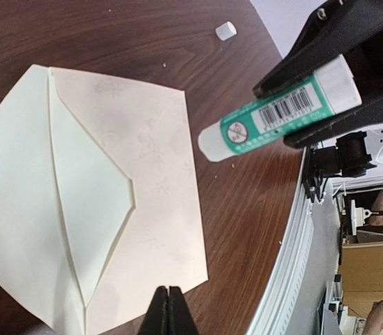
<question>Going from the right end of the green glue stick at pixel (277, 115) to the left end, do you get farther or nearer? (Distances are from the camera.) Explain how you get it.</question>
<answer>Ends: left (200, 150); right (355, 81)
Axis, right to left (right, down, forward): [-0.70, 0.28, 0.66]
Result: Farther.</answer>
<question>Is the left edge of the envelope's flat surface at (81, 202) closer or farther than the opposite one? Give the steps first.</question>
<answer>Normal (right, down, forward): [0.74, -0.17, -0.65]
Result: Closer.</answer>
